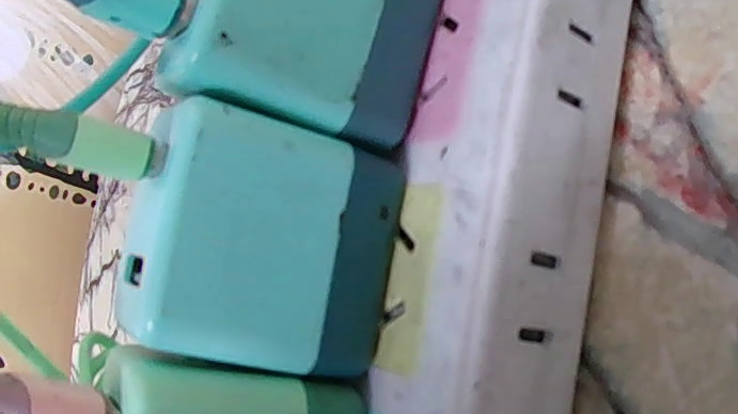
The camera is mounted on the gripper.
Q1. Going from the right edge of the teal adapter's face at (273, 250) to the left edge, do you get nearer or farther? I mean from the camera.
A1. nearer

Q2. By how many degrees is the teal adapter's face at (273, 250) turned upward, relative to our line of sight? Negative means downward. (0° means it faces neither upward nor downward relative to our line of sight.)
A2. -3

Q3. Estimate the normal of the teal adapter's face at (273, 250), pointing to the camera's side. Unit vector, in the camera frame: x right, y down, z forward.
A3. (0.48, 0.01, -0.88)

